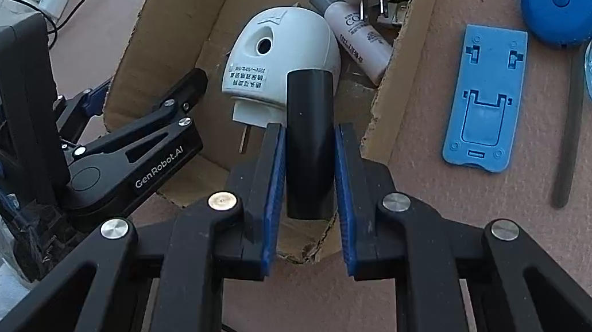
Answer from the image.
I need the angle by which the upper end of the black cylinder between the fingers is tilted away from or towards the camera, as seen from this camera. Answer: 5° towards
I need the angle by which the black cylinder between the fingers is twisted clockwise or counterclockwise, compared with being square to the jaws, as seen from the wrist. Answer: 1° counterclockwise
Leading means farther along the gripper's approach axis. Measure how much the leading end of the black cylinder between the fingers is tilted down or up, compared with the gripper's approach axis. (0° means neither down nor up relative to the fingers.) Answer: 63° up
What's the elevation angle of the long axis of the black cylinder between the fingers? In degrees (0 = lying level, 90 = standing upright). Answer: 10°
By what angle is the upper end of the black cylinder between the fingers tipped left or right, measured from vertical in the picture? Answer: 0°
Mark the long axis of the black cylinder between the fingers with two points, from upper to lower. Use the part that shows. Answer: [309, 69] and [311, 219]
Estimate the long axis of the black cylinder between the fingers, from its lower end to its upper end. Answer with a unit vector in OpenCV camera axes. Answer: [-0.01, -0.99, -0.14]
